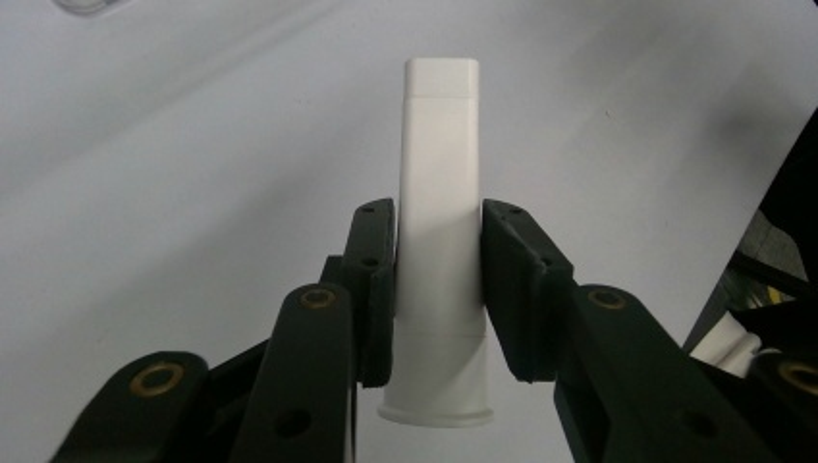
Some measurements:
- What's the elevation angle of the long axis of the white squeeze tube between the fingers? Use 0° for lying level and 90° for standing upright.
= 2 degrees
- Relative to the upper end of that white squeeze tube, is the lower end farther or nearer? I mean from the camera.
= nearer
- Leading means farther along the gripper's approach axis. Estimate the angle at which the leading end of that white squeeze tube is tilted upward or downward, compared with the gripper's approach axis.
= 61 degrees up
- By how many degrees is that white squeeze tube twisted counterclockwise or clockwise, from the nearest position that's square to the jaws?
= 2 degrees CW
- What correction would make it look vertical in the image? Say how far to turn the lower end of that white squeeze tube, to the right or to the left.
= turn it 1 degree right
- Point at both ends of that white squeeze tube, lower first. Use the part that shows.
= x=435, y=426 and x=442, y=58
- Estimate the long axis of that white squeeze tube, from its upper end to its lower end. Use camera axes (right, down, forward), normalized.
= (-0.03, 0.98, -0.18)
